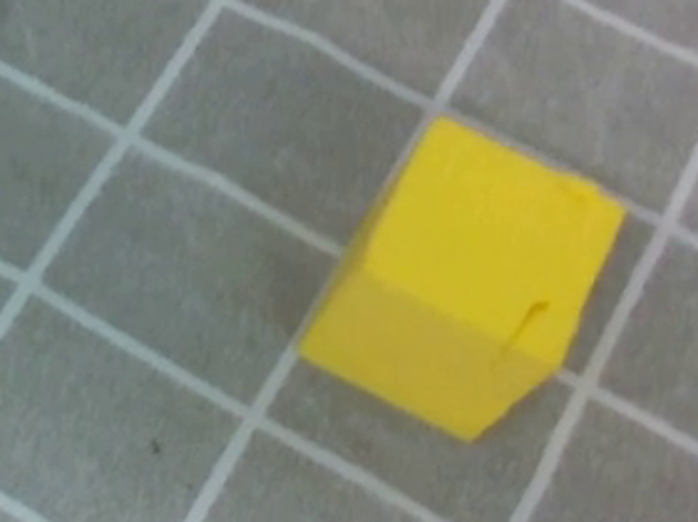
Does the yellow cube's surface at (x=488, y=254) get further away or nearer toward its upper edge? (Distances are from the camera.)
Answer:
Further away.
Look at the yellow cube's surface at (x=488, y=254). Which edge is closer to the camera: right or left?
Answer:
The left edge.
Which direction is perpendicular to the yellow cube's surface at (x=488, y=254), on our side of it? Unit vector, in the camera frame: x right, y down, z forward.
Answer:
(0.31, -0.43, -0.85)
